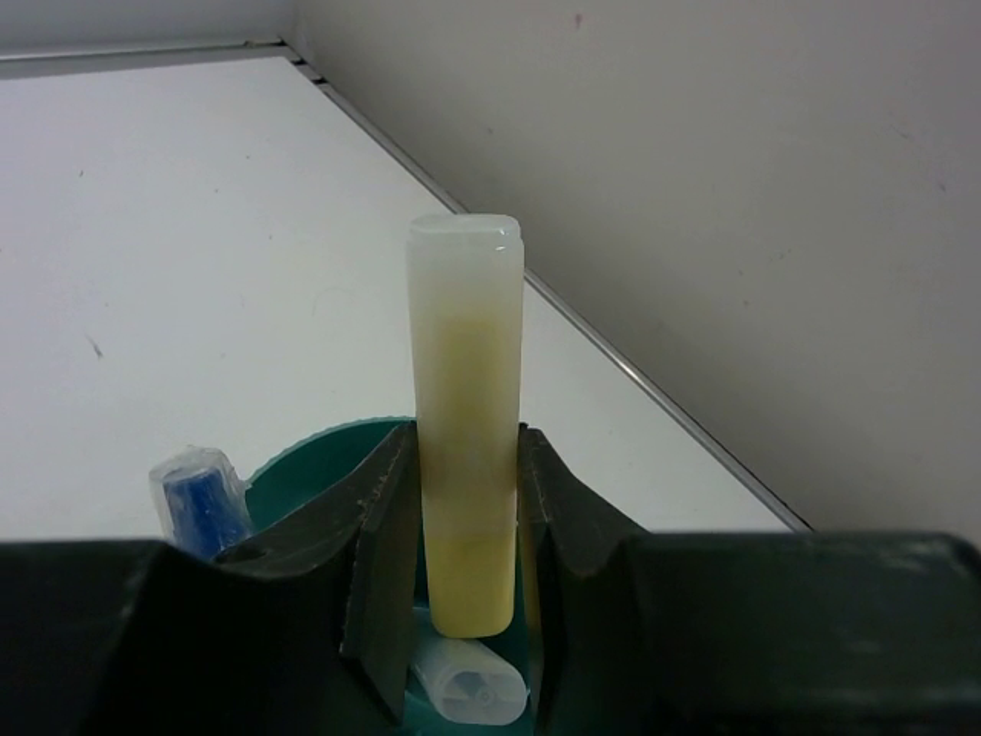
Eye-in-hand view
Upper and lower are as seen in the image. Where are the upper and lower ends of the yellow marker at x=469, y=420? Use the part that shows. x=470, y=215 and x=468, y=637
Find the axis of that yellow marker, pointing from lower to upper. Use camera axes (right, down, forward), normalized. [0.02, -0.93, -0.36]
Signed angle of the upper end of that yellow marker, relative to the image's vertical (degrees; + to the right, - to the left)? 0
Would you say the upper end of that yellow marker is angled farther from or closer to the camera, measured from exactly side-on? Closer.
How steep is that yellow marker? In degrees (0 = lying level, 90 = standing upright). 55°.
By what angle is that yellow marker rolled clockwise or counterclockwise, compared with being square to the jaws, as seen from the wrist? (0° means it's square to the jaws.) CW by 2°.
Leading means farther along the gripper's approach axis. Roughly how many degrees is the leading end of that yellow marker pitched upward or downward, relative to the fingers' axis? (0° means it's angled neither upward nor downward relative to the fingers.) Up by 61°.
